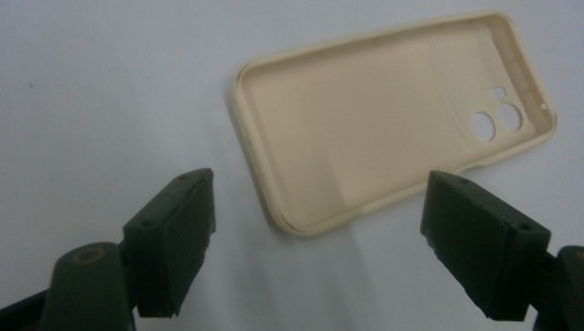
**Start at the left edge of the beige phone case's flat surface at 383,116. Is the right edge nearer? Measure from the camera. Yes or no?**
No

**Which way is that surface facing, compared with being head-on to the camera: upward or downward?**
Up

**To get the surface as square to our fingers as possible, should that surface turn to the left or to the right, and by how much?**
Turn it left by 14 deg

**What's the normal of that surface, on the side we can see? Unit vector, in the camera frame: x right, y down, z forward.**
[0.22, -0.15, -0.96]

